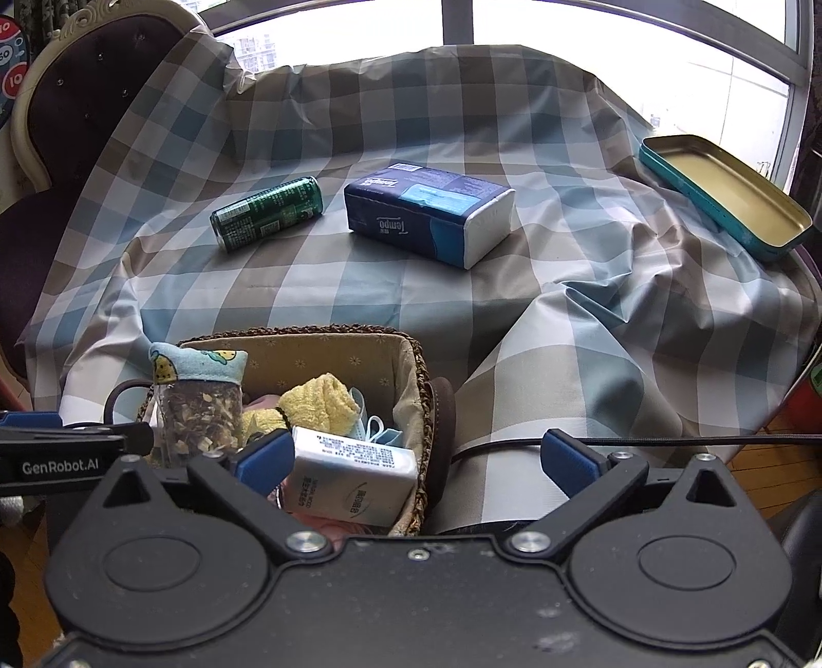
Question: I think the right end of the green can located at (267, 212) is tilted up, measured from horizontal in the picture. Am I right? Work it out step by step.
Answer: Ends: right (321, 191); left (215, 236)
Result: yes

